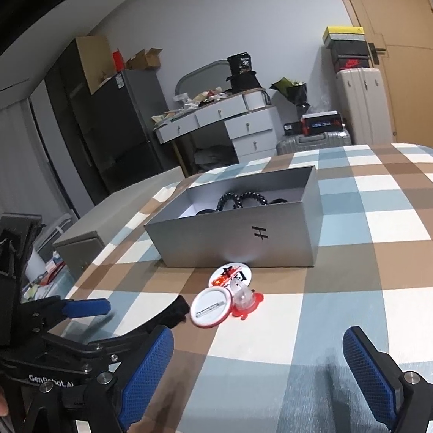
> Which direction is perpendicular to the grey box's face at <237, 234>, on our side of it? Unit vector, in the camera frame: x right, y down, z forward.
x=-0.44, y=0.50, z=-0.75
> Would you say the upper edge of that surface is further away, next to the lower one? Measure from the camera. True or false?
False.
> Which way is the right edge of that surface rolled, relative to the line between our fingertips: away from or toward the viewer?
Toward the viewer.
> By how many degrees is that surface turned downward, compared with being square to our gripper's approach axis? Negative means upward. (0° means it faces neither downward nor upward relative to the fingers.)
28
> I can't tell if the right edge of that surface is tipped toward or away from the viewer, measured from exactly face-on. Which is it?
Toward the viewer.
